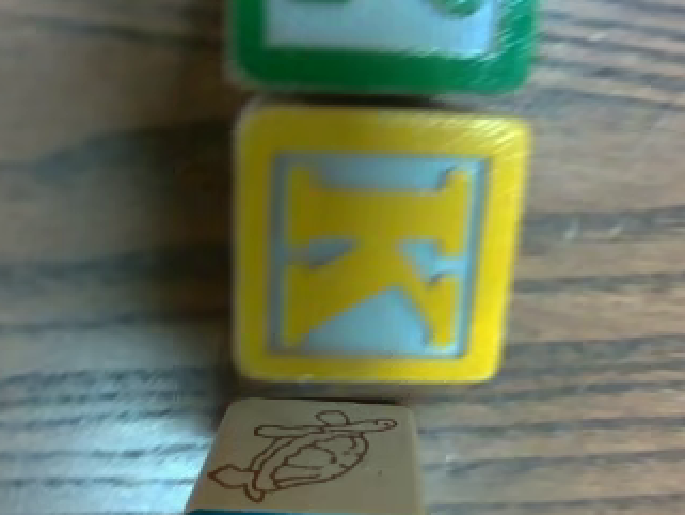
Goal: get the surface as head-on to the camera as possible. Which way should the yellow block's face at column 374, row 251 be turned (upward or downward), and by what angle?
turn it up by 15°
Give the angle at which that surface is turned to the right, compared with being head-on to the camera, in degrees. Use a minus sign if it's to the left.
9
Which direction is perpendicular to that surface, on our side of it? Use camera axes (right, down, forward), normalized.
x=0.10, y=0.27, z=-0.96
